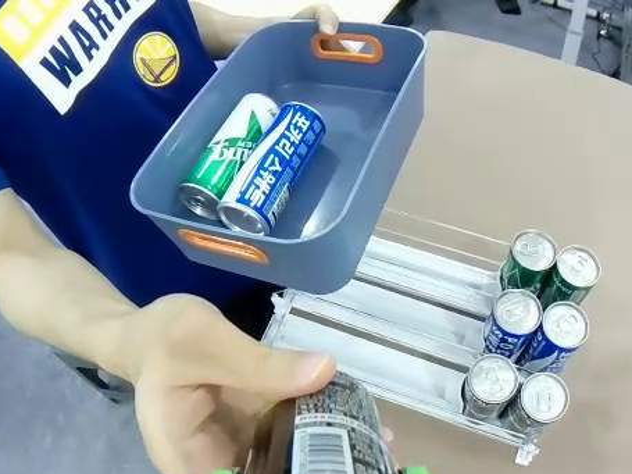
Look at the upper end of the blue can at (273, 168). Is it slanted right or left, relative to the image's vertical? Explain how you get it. Ends: upper (313, 108); lower (234, 230)
Result: right
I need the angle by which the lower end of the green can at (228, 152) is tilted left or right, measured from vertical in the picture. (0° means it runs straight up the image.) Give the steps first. Ends: lower (190, 210); upper (267, 96)
Result: left by 34 degrees
